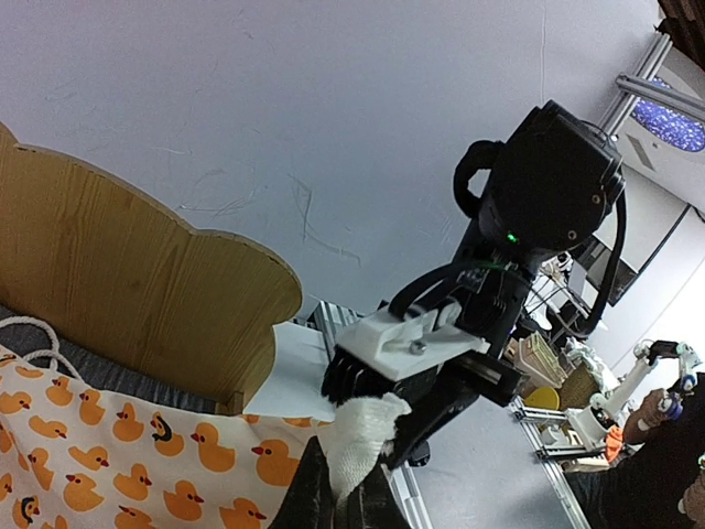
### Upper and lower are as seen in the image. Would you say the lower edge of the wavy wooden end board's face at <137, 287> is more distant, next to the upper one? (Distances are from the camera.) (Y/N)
Y

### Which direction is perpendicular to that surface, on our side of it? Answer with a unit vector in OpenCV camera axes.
x=0.15, y=0.55, z=-0.82

